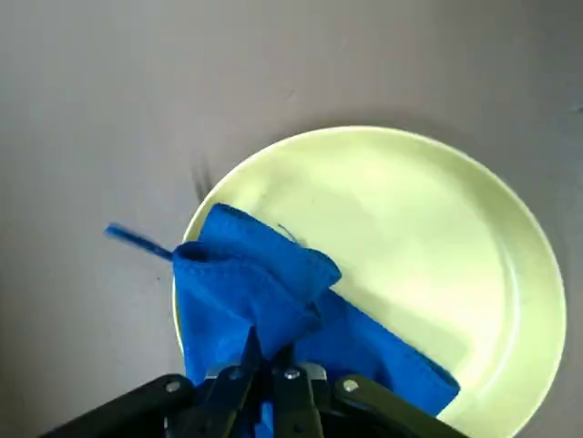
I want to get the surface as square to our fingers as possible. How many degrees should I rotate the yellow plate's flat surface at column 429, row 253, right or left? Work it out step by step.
Normal (right, down, forward): [-0.24, 0.20, -0.95]
Fingers: [0.01, -0.11, 0.99]
Result: turn it right by 13°
